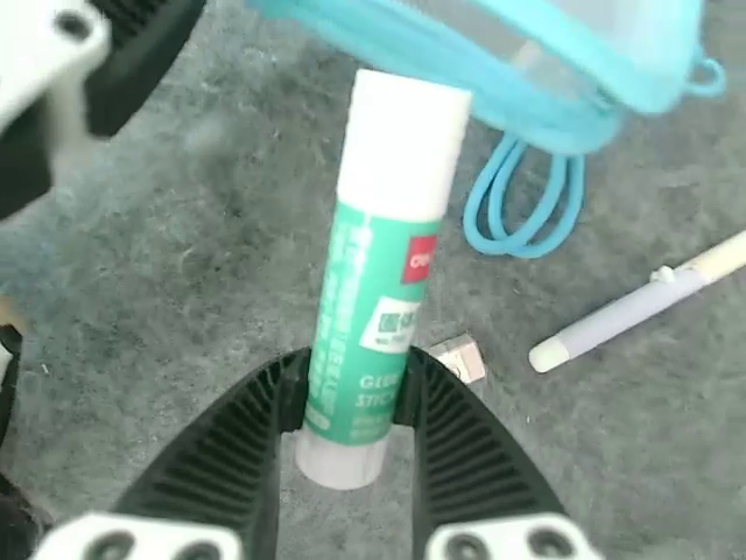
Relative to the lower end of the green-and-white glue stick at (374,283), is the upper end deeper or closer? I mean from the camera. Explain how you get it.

Ends: upper (414,79); lower (334,488)
Axis, lower to upper (right, down, forward): x=0.18, y=-0.91, z=-0.37
Result: closer

